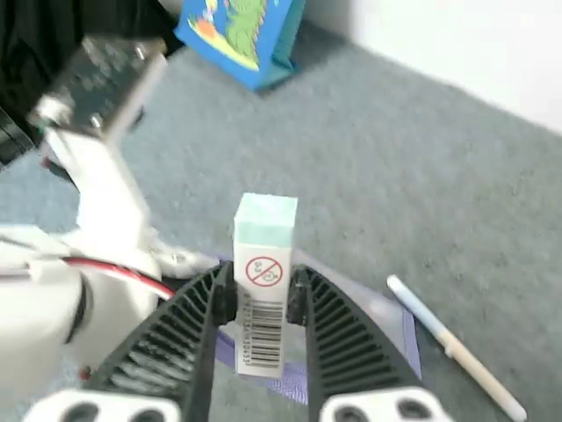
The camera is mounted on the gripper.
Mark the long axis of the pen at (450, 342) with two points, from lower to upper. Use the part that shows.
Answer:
(524, 421) and (388, 276)
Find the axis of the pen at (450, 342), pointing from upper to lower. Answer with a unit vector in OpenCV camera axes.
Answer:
x=0.51, y=0.61, z=-0.60
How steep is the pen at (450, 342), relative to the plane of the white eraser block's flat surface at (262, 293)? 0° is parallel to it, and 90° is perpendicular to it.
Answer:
50°
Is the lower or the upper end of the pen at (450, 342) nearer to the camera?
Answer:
lower
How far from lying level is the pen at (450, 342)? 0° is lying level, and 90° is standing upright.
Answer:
2°
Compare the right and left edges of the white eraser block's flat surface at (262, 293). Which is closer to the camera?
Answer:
right
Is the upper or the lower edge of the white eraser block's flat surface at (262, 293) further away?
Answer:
lower
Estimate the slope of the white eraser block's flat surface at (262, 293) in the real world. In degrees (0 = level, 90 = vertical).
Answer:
65°
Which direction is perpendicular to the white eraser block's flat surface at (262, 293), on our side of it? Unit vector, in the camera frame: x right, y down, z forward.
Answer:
x=-0.12, y=0.50, z=-0.86
